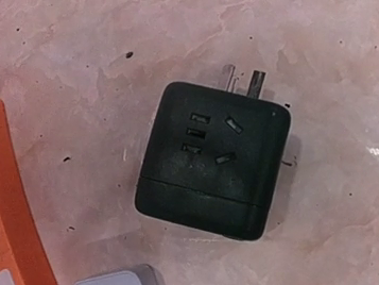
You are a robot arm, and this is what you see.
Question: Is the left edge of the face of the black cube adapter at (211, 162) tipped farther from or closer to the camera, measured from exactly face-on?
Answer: farther

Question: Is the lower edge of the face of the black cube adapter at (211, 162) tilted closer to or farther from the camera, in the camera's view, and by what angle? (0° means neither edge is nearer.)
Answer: 7° closer

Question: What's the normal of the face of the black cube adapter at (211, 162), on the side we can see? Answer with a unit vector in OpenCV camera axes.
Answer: [-0.21, -0.17, -0.96]

